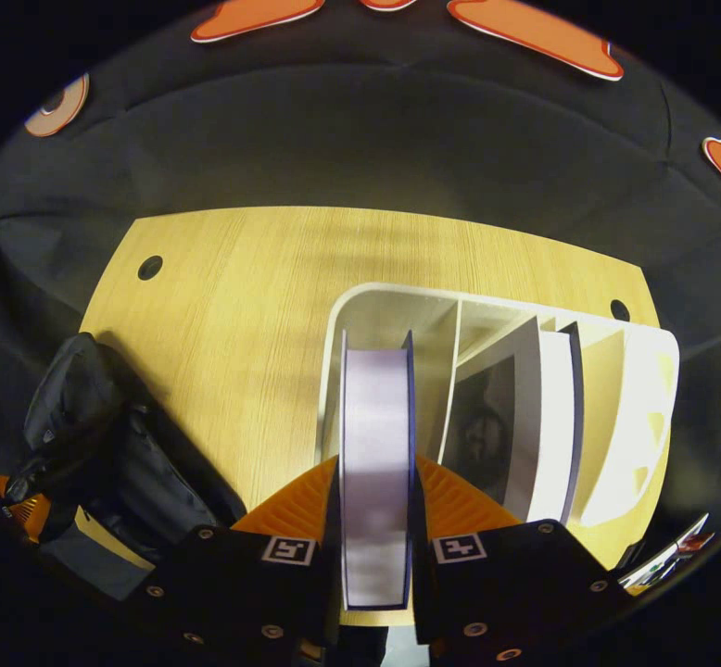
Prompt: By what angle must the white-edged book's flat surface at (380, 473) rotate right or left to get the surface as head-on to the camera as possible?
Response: Turn it left by 5 degrees.

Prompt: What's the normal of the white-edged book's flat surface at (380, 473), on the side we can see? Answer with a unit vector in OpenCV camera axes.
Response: [0.02, -0.45, -0.89]

